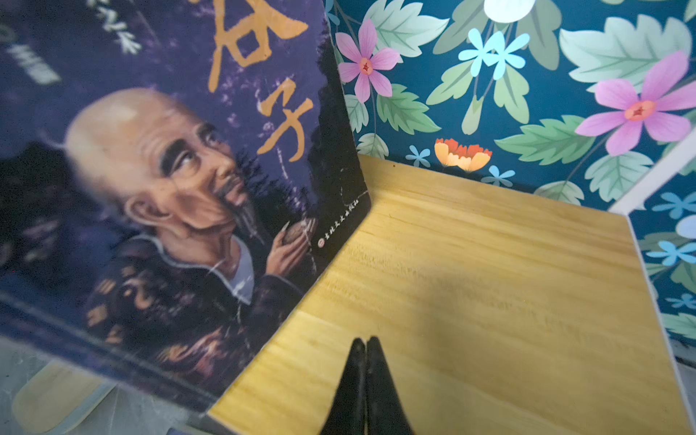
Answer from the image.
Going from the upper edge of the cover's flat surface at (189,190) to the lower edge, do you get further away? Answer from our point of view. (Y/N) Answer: Y
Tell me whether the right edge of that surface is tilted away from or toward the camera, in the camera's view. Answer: away
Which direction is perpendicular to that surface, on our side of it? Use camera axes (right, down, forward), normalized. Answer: x=0.71, y=0.26, z=-0.66
